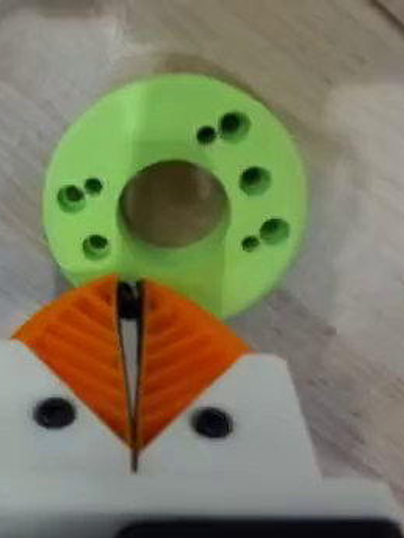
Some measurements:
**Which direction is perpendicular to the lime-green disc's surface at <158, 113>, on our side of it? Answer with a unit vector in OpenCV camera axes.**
(0.07, 0.37, -0.93)

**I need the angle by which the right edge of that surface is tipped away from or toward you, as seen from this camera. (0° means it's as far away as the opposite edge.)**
0 deg

